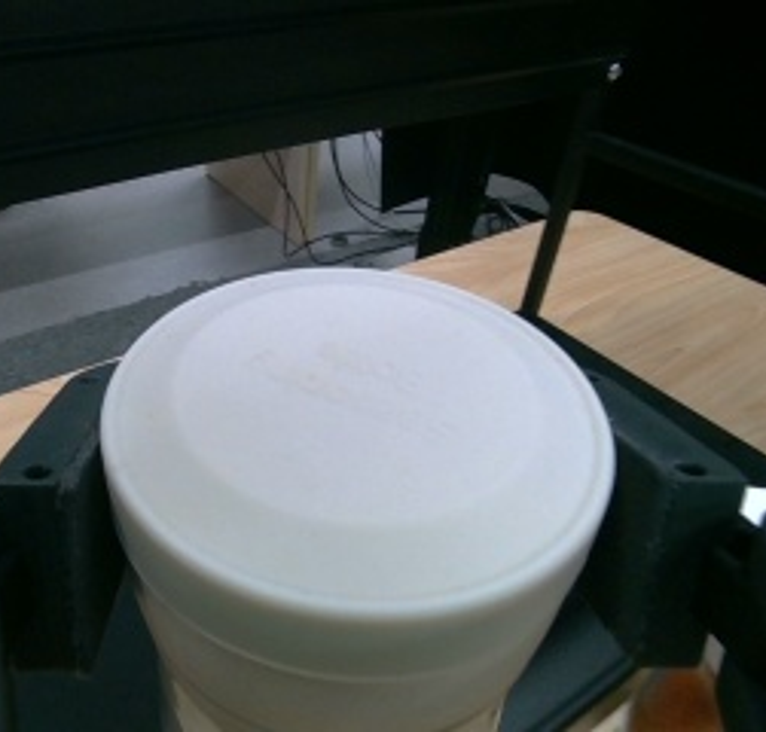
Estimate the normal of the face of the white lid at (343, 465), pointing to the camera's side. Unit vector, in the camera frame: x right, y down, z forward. x=0.12, y=-0.74, z=-0.66
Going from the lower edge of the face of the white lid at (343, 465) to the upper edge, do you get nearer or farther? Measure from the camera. Farther.
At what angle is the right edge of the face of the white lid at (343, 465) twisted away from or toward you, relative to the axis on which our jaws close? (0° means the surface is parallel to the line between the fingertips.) 0°.
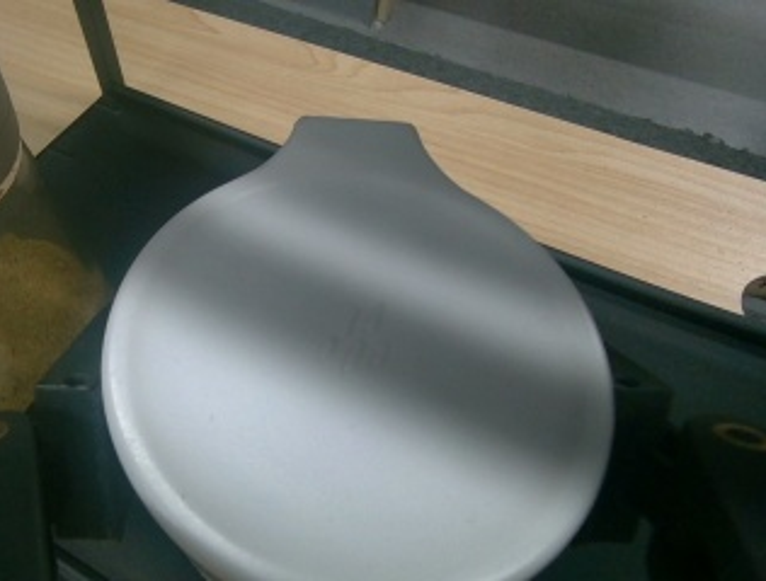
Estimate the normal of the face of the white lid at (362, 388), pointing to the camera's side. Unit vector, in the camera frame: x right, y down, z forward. x=0.17, y=-0.49, z=-0.85
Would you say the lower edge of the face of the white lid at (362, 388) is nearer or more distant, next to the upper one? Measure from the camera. Nearer.
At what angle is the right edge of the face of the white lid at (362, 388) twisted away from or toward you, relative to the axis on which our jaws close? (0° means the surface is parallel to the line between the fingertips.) 1° toward me.
